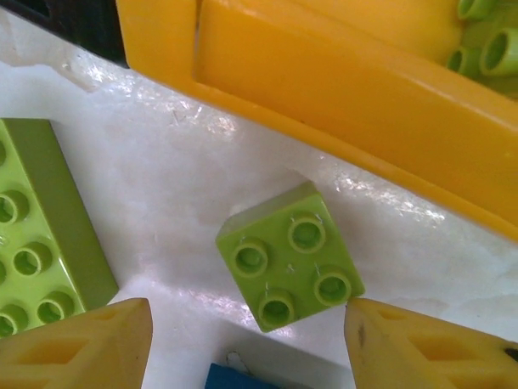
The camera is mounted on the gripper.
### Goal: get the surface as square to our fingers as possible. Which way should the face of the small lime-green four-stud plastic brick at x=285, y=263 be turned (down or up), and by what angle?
turn it down by 14°

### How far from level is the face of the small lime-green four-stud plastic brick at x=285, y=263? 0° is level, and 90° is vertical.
2°

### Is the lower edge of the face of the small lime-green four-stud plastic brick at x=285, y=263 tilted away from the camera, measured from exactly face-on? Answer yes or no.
yes

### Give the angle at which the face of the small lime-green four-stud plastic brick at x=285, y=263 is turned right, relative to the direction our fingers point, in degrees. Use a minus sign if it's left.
-6

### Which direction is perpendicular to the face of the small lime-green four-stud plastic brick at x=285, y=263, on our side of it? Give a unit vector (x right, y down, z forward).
(-0.05, 0.22, -0.97)

